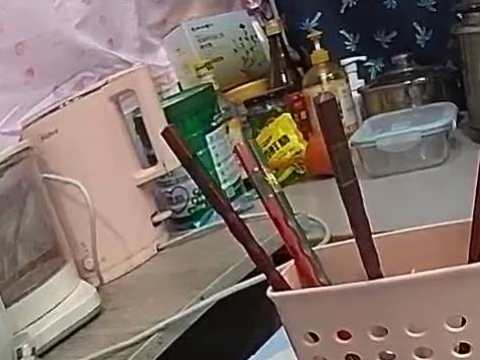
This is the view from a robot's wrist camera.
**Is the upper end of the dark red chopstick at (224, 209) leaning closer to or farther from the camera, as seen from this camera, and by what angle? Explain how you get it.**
Ends: upper (165, 127); lower (285, 291)
Axis, lower to upper (right, down, forward): (-0.59, -0.80, 0.04)
Result: 1° farther from the camera.

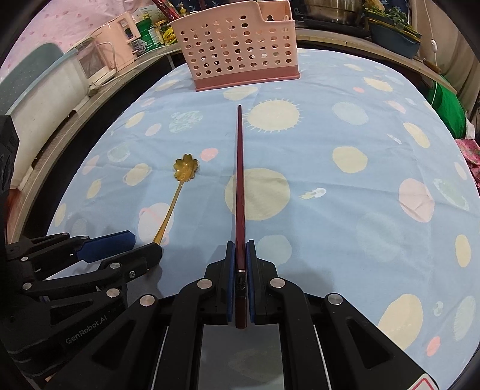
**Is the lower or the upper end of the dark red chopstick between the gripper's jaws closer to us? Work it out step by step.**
Ends: upper (239, 105); lower (241, 328)
Axis, lower to upper (right, down, forward): (0.00, -0.79, 0.61)
Result: The lower end.

